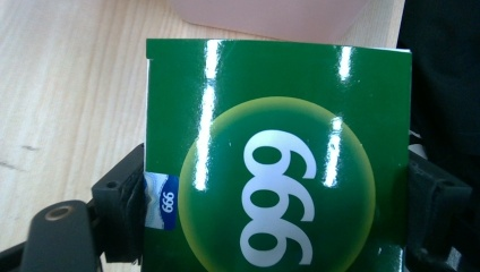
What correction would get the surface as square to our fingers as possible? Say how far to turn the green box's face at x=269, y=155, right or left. Turn it 2 deg right.
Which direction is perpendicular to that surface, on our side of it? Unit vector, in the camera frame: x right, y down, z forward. x=-0.03, y=0.02, z=-1.00
